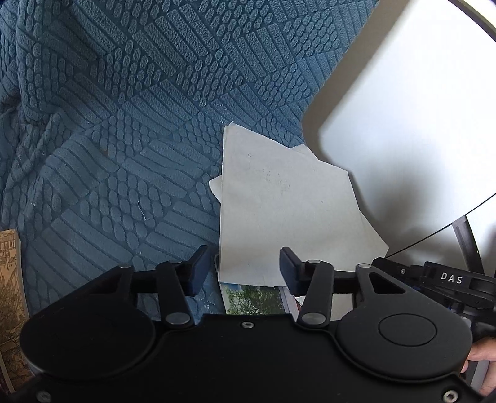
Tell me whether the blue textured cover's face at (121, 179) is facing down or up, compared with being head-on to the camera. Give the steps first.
Normal (right, down, forward): [0.43, -0.45, -0.78]
Result: Up.

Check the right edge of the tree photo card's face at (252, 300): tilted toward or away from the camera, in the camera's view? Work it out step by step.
Normal (right, down, forward): [0.40, -0.49, -0.78]
Result: Away from the camera.

